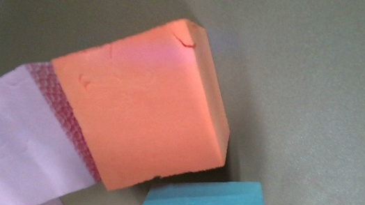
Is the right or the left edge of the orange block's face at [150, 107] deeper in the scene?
Left
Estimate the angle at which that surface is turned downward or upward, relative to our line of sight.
11° down
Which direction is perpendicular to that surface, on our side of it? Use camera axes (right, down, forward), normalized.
(-0.19, 0.16, -0.97)
